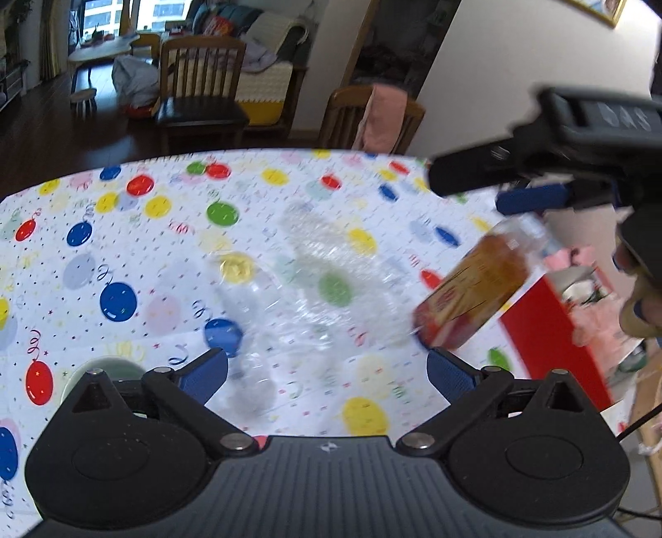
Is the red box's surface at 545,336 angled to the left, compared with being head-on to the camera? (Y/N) Y
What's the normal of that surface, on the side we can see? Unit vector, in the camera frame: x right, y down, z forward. x=-0.91, y=0.06, z=-0.42
